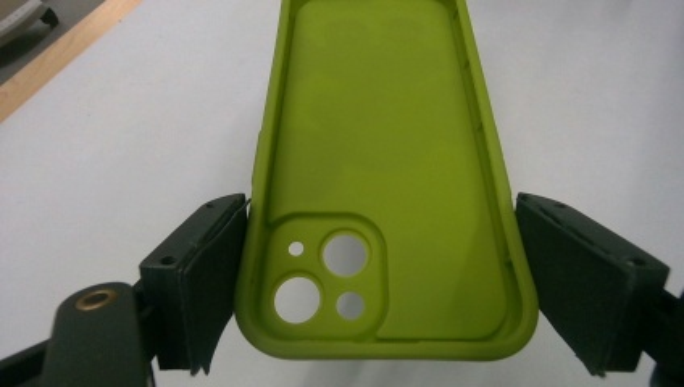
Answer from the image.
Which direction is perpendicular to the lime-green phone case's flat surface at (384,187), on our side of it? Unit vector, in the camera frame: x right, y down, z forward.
[-0.03, -0.46, -0.89]
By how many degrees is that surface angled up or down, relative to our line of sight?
29 deg up
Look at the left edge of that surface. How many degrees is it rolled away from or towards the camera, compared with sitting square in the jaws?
2 deg away
